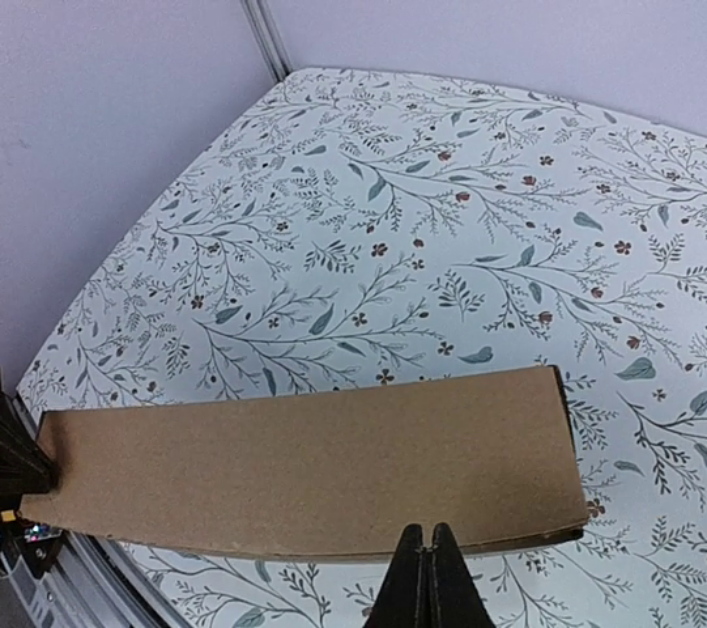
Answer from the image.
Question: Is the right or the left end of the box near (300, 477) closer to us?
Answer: Right.

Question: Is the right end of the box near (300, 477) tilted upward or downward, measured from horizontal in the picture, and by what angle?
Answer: Up by 3°.

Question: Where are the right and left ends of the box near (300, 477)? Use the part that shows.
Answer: (576, 442) and (20, 471)

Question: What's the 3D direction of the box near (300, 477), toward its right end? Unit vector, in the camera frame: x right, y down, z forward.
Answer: x=0.95, y=-0.17, z=-0.26

